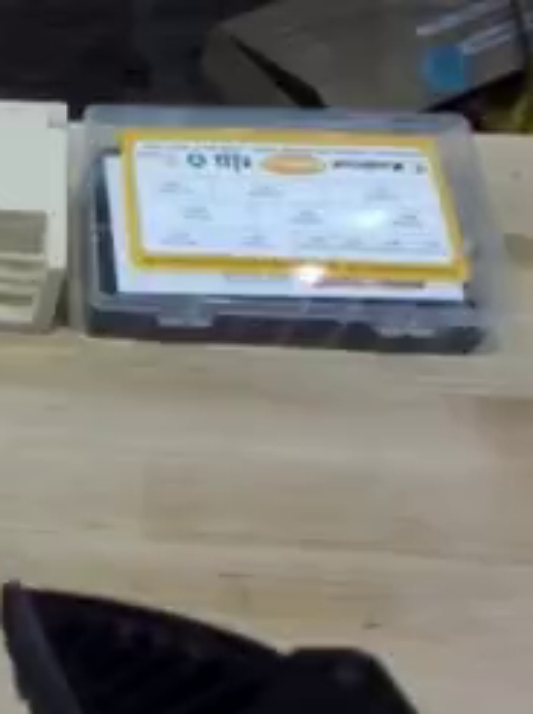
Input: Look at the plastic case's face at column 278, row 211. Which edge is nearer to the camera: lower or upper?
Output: Lower.
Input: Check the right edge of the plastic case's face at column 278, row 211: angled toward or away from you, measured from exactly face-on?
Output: Away.
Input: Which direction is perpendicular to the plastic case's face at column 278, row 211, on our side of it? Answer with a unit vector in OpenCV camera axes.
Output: (0.31, -0.56, -0.77)
